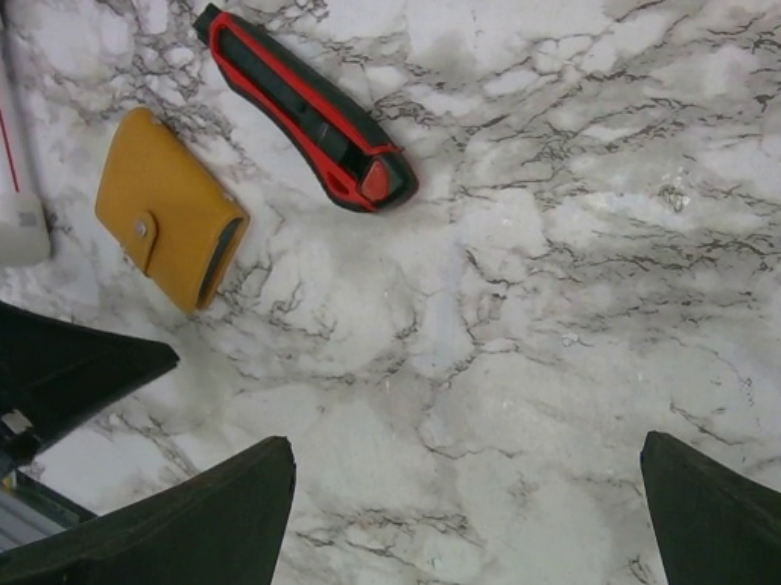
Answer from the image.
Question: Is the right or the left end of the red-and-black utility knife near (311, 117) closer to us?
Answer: right

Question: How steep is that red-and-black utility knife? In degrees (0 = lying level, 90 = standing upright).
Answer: 1°

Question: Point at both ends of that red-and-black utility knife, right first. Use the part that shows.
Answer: (404, 204) and (201, 14)

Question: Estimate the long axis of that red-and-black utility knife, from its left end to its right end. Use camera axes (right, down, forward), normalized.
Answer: x=0.62, y=0.63, z=-0.47

